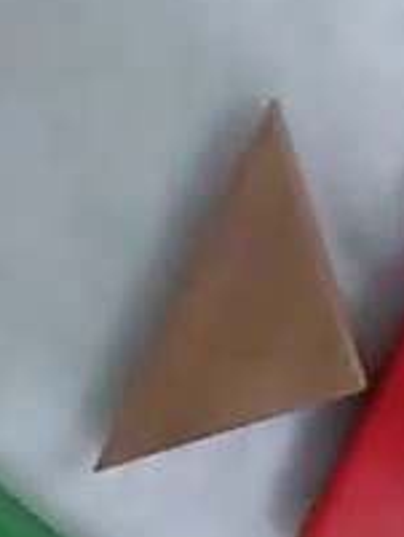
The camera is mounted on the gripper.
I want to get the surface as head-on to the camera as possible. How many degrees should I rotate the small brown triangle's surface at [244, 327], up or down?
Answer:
Turn it up by 6 degrees.
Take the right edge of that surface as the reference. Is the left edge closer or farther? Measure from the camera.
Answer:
Farther.
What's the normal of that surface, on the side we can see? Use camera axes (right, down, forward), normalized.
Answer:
x=-0.17, y=0.06, z=-0.98
